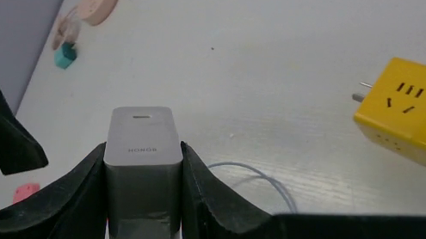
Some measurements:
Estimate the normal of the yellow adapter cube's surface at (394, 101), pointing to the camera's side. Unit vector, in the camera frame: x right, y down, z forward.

[-0.54, -0.36, -0.76]

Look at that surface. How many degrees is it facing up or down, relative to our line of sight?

Up by 24 degrees.

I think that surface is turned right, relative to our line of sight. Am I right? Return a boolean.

False

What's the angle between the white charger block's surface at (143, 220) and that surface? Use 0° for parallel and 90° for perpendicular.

65 degrees.

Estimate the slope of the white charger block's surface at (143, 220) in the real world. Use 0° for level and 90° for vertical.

63 degrees.

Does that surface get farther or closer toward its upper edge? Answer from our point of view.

Closer.

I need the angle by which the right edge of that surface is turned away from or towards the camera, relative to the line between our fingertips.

Away by 5 degrees.

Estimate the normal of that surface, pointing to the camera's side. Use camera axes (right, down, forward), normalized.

[0.22, 0.38, -0.90]

